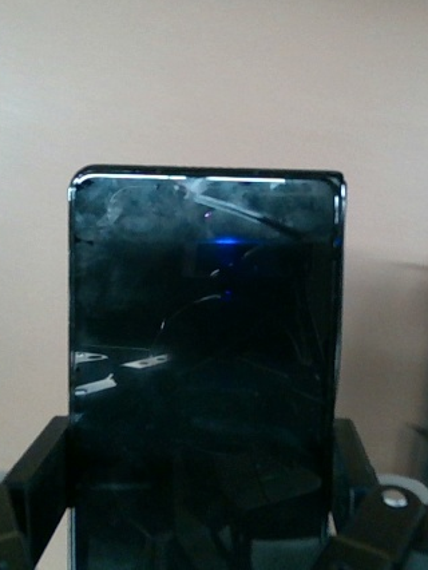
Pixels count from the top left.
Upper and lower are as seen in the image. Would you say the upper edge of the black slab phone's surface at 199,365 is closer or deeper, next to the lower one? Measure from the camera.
closer
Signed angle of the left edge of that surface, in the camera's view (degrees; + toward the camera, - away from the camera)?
-6
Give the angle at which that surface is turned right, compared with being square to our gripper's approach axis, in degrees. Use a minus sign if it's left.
-2
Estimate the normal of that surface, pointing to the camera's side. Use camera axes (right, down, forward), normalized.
[-0.07, 0.14, -0.99]
